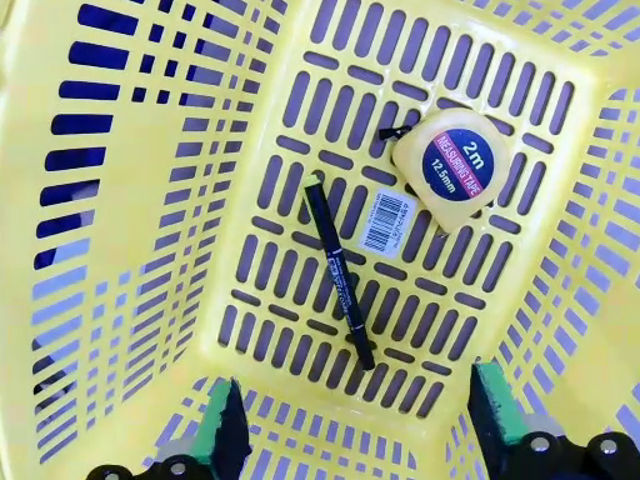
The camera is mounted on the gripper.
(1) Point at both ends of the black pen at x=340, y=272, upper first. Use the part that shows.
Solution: x=309, y=176 and x=370, y=369
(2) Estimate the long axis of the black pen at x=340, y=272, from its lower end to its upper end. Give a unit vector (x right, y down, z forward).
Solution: [-0.30, -0.93, -0.23]
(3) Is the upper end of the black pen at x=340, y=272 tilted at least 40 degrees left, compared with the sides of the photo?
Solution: no
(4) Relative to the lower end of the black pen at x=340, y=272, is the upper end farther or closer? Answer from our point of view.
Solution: closer
